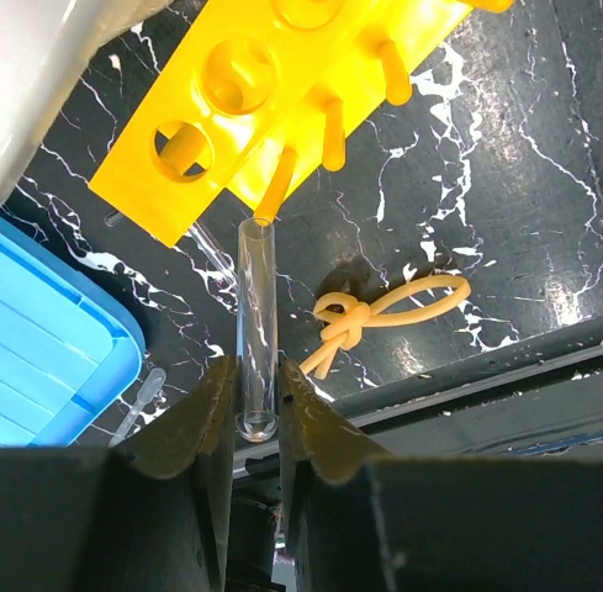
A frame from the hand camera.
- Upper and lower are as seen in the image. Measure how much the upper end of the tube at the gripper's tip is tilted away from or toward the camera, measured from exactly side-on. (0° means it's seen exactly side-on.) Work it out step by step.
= Ends: upper <257, 218>; lower <259, 442>
Axis, lower to upper (right, down, forward): [-0.06, -0.82, 0.57]
Result: 33 deg away from the camera.
